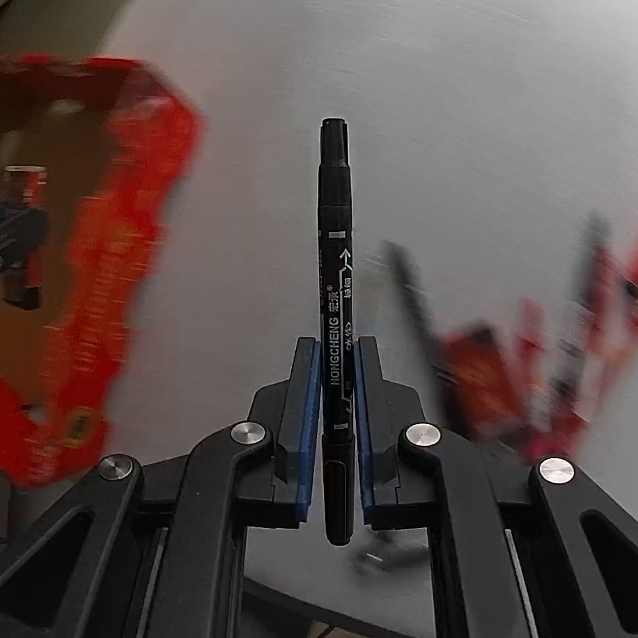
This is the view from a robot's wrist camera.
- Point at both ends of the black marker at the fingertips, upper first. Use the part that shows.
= 332,118 and 343,545
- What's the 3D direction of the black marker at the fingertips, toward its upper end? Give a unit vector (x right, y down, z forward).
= x=-0.03, y=-0.99, z=-0.14
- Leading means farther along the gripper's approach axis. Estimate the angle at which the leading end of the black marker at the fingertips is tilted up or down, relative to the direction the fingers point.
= 72 deg up
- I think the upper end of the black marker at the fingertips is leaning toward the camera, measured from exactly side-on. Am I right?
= yep
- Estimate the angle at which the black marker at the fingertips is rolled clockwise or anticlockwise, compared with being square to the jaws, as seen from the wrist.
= 2 deg anticlockwise
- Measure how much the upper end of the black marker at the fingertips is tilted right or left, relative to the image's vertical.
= 1 deg left
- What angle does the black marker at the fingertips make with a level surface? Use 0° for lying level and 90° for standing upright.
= 8 deg
